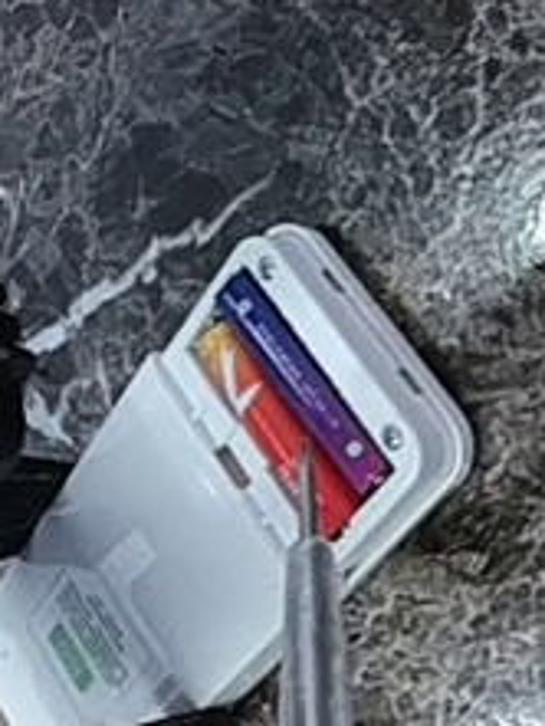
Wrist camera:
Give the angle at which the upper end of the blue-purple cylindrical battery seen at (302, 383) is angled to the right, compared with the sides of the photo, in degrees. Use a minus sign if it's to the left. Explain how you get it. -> Ends: upper (226, 280); lower (378, 485)
Result: -37
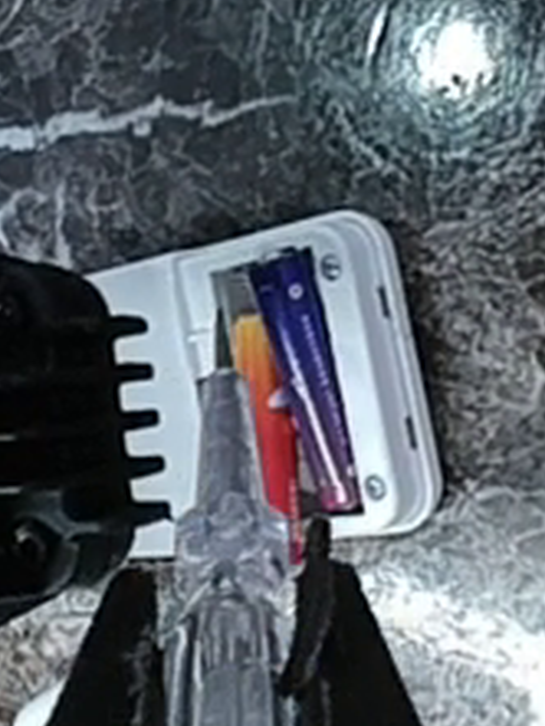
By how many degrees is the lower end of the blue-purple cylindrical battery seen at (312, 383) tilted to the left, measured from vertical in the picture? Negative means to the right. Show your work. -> Ends: lower (346, 513); upper (278, 253)
Result: -15
